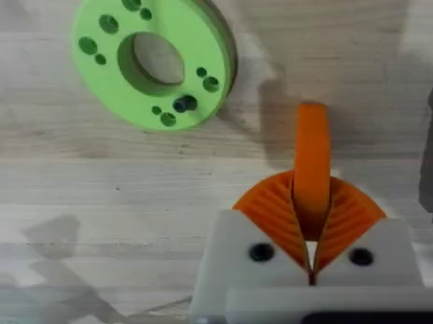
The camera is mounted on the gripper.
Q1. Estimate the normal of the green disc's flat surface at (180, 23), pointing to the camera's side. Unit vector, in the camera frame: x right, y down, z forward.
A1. (-0.20, 0.55, -0.81)

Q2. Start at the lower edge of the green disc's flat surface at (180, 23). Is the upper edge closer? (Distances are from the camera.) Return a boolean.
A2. true

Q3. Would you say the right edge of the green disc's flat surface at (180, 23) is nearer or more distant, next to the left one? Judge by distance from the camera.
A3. nearer

